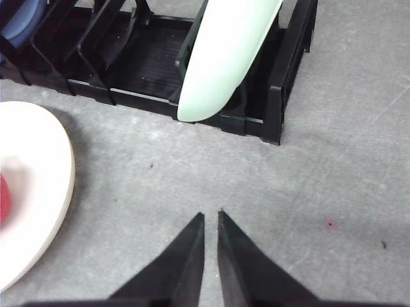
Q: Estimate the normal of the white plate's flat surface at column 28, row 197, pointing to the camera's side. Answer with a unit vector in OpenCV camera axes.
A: [-0.21, -0.42, -0.88]
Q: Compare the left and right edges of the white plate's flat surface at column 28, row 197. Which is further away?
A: the left edge
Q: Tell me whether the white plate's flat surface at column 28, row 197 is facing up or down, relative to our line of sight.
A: up
